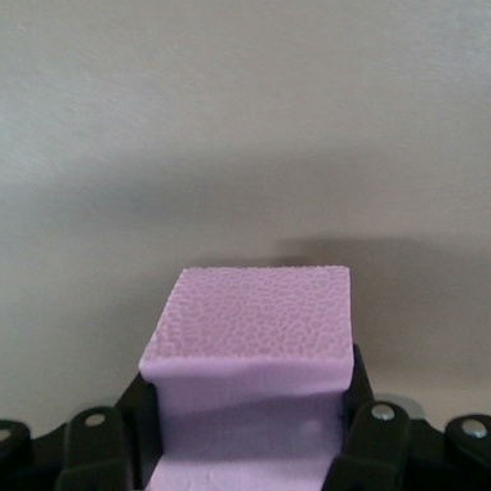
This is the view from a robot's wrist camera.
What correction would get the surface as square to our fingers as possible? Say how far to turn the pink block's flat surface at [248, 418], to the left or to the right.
Turn it 4 degrees to the right.
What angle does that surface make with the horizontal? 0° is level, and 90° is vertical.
6 degrees.
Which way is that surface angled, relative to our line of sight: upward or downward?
Downward.
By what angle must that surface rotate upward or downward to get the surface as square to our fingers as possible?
Turn it 7 degrees upward.
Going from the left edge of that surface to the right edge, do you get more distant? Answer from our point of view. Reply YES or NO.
NO
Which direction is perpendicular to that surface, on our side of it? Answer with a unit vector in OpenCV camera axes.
x=-0.15, y=0.35, z=-0.93
